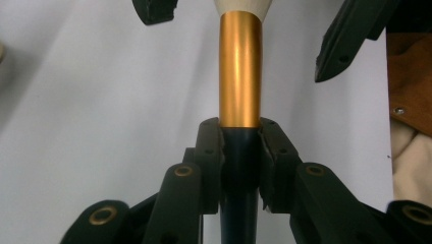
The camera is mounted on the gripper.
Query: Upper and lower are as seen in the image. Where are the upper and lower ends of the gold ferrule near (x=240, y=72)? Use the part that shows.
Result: (x=241, y=11) and (x=239, y=127)
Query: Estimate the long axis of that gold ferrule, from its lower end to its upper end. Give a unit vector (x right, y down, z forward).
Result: [0.01, -1.00, 0.00]
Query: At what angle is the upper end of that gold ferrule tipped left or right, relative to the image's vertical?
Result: 1 deg right
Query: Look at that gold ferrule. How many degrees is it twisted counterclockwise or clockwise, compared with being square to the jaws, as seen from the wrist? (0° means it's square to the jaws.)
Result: 1 deg clockwise
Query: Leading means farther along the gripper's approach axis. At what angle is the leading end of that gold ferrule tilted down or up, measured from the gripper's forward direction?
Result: 73 deg up
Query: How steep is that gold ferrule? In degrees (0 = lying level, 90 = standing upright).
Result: 21 deg
